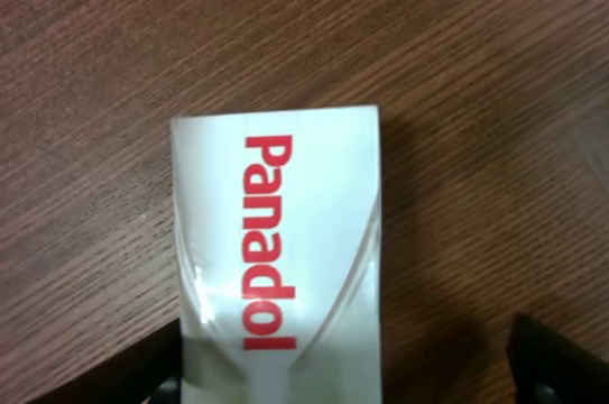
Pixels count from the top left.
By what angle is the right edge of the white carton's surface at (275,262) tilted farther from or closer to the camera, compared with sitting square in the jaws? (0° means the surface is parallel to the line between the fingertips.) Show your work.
Normal (right, down, forward): (-0.14, -0.08, -0.99)
Line between the fingertips: (0.99, 0.01, -0.15)
Result: 0 degrees

